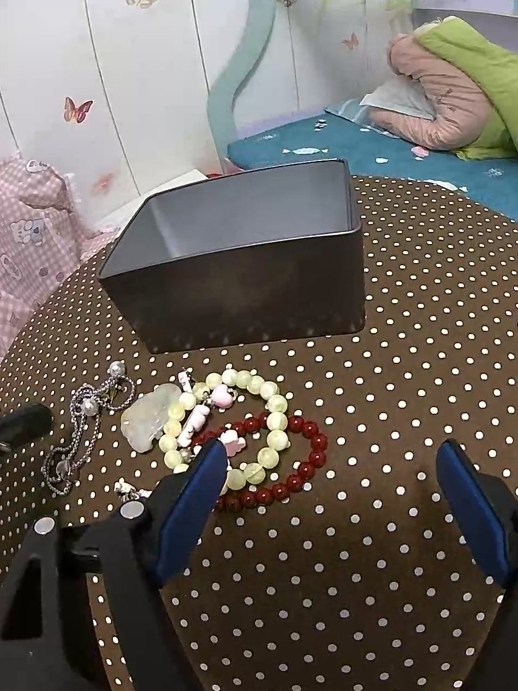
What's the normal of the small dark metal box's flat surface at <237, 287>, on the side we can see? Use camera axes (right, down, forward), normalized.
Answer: x=-0.08, y=0.79, z=-0.60
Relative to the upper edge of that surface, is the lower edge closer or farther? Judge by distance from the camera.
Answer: Farther
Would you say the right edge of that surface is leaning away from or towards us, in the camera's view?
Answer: Towards us
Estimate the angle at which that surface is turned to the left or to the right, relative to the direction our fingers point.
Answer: To the right by 4 degrees
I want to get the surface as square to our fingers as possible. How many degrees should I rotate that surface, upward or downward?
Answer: Turn it upward by 39 degrees
